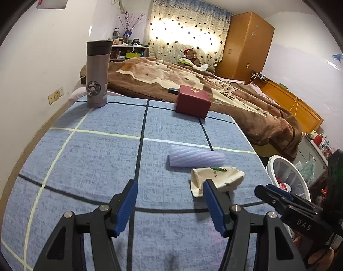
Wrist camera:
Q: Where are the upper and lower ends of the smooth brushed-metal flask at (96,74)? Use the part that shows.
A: (100,40) and (96,108)
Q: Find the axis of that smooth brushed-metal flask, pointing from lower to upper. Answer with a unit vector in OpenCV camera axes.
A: (0.24, -0.78, -0.58)
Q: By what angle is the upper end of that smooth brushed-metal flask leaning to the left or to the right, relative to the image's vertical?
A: right by 3 degrees
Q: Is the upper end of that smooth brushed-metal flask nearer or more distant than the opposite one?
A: nearer
